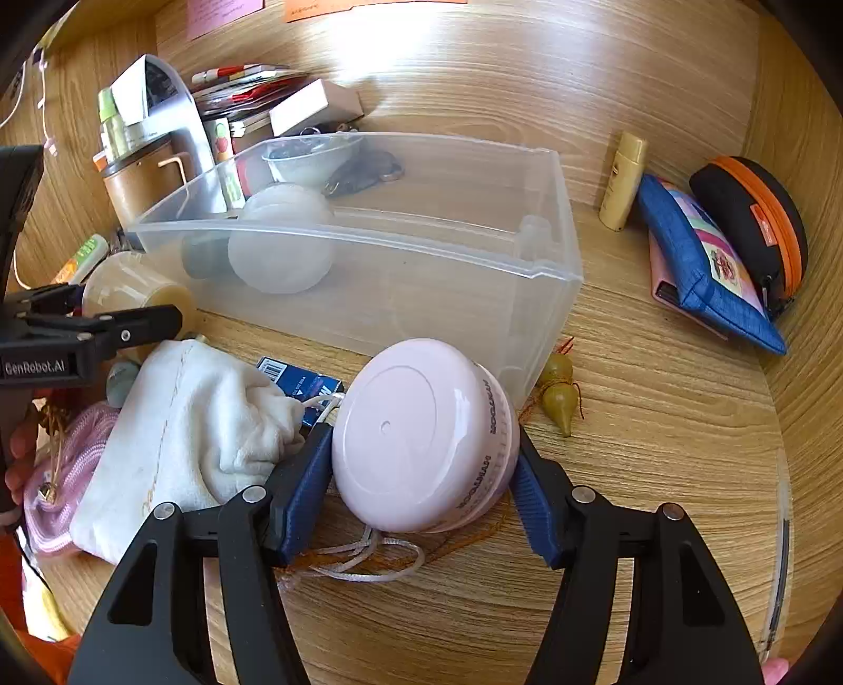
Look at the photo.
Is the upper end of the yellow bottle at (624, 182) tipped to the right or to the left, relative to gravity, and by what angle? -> 0 degrees.
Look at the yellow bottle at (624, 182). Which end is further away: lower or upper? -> Lower.
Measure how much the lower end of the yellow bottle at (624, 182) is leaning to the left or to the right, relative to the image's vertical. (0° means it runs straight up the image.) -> 16 degrees left.
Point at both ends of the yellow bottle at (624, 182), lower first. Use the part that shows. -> (609, 228) and (636, 135)
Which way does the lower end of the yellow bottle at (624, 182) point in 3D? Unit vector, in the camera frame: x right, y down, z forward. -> (0.01, 0.63, 0.77)
